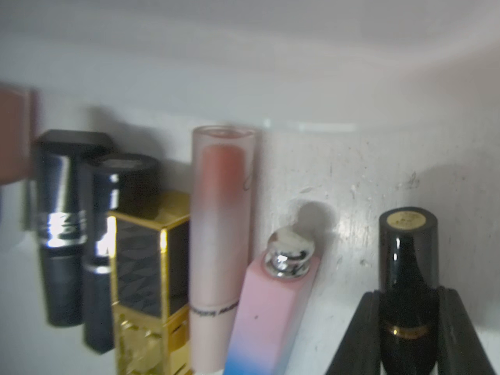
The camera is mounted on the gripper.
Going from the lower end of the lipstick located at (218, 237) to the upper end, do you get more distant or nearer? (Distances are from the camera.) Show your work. Ends: upper (225, 126); lower (211, 373)
Axis, lower to upper (right, down, forward): (0.05, -0.93, -0.36)
Result: Nearer
